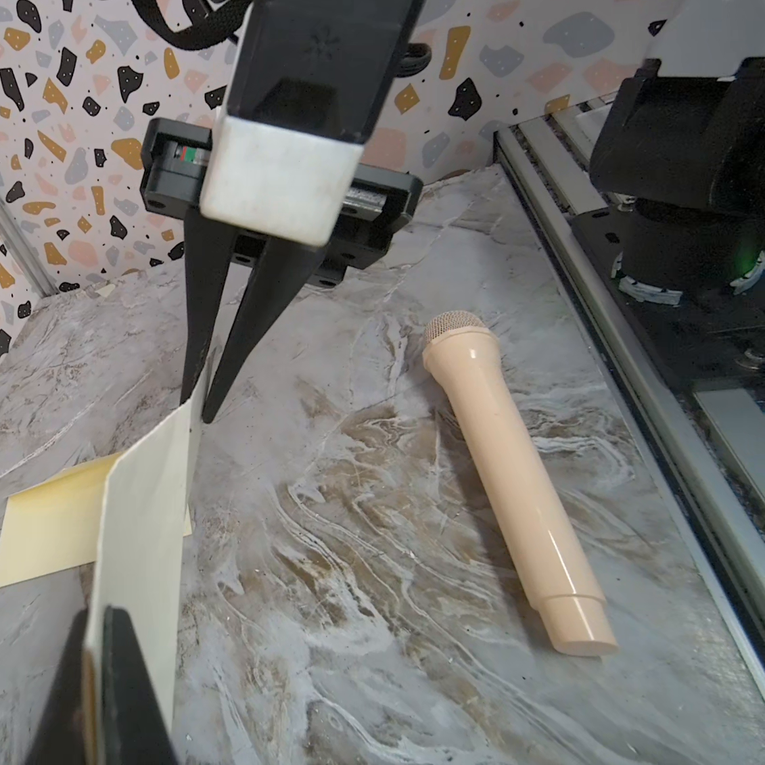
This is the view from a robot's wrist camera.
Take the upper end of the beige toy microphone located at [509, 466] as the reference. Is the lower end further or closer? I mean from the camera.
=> Closer.
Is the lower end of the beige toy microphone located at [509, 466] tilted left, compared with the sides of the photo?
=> No.
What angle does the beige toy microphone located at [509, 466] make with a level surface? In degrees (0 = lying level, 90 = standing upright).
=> 1 degree.
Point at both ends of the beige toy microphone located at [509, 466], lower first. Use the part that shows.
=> [590, 656] and [444, 313]
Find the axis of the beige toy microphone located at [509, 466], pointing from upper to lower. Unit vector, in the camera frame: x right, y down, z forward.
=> (0.17, 0.72, -0.67)
